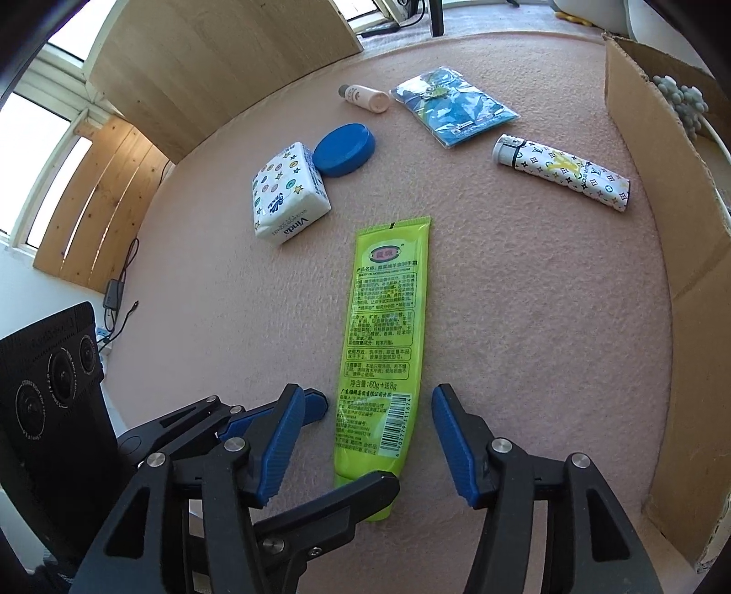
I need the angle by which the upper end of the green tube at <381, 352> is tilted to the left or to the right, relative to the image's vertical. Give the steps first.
Ends: upper <395, 212>; lower <364, 490>
Result: 6° to the right.
